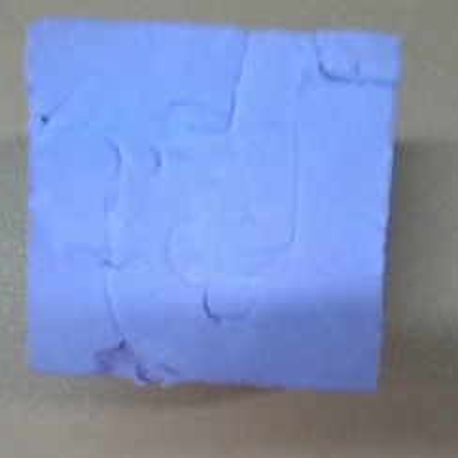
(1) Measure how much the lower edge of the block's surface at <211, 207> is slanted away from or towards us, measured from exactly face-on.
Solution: 9 degrees towards us
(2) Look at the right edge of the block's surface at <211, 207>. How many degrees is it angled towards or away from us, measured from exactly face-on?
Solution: 4 degrees towards us
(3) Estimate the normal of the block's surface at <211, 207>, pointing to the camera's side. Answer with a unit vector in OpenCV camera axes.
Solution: (-0.04, -0.13, -0.99)
